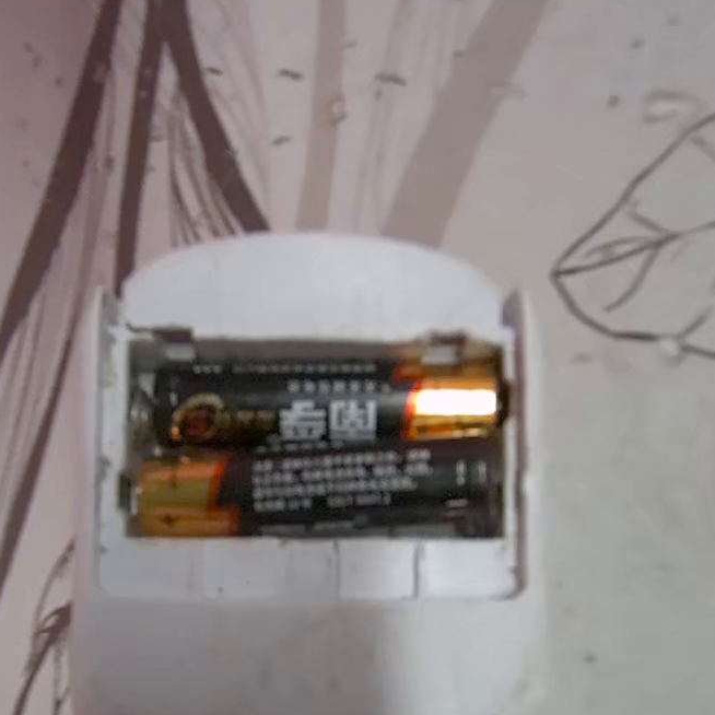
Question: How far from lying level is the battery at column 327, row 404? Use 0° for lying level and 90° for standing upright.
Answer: 28 degrees

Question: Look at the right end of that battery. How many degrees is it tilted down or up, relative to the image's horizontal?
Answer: 0 degrees

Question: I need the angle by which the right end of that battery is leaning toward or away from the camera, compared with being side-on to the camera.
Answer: 2 degrees toward

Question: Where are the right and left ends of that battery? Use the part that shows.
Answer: column 504, row 403 and column 151, row 405

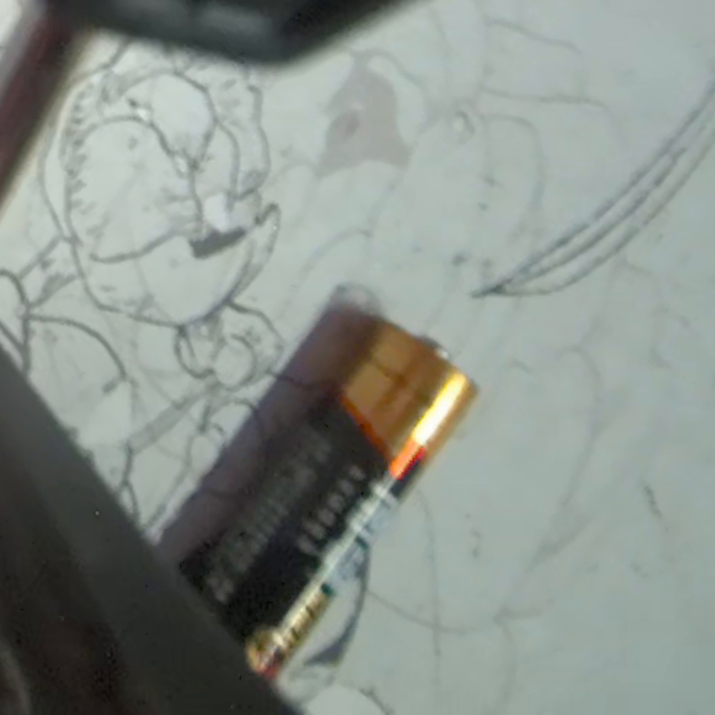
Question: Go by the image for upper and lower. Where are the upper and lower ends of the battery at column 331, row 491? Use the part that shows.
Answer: column 436, row 347 and column 225, row 636

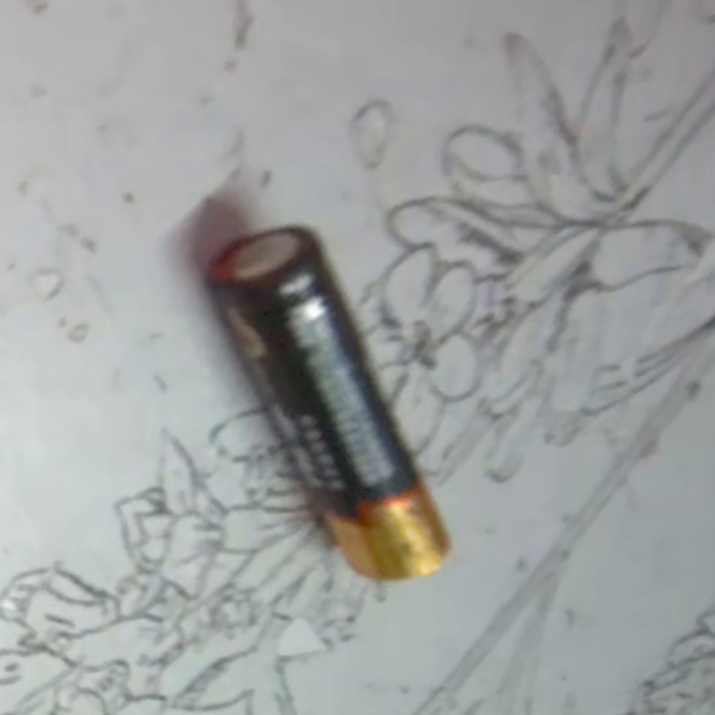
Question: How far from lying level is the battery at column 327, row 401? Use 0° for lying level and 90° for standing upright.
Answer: 1 degree

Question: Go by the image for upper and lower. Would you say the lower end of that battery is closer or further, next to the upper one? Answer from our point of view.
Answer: further

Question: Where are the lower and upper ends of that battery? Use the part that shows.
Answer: column 407, row 580 and column 253, row 233

